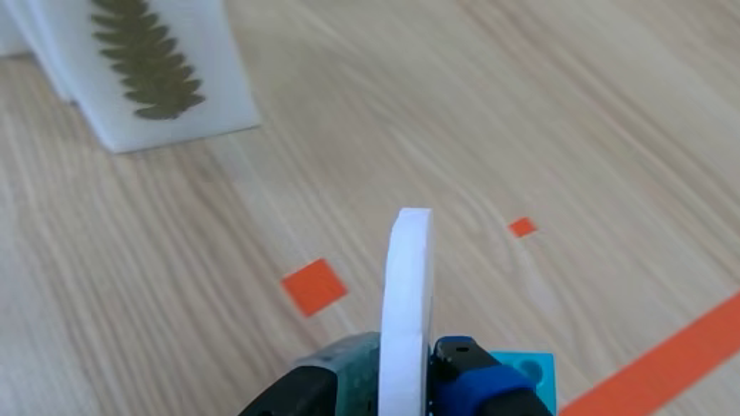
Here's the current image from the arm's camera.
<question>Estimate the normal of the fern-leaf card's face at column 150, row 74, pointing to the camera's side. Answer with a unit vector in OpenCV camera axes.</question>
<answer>(0.33, 0.67, -0.66)</answer>
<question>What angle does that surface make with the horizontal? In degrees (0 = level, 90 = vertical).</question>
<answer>87°</answer>
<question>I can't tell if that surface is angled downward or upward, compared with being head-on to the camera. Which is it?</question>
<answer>Down</answer>
